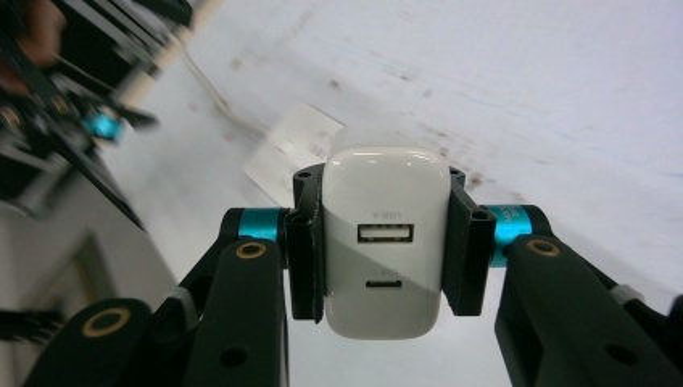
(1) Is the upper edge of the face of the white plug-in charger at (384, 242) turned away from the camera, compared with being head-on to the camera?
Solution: no
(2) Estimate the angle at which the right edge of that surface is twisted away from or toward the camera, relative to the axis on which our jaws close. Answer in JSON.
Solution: {"direction": "toward", "degrees": 1}
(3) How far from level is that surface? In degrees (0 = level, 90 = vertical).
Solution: 44 degrees
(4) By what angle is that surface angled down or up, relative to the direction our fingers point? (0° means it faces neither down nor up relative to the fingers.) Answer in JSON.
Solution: {"direction": "up", "degrees": 3}
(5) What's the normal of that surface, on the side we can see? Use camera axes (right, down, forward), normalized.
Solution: [-0.01, 0.25, -0.97]
